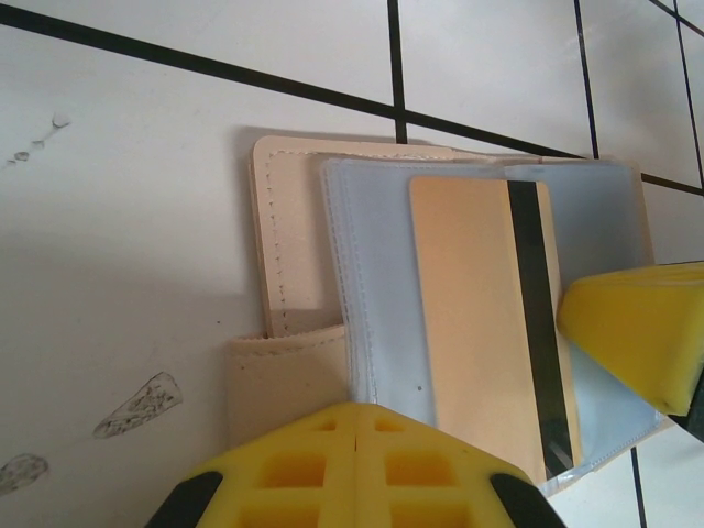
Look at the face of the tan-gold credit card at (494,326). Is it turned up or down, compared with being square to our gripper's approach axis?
up

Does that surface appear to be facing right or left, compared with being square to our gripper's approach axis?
right

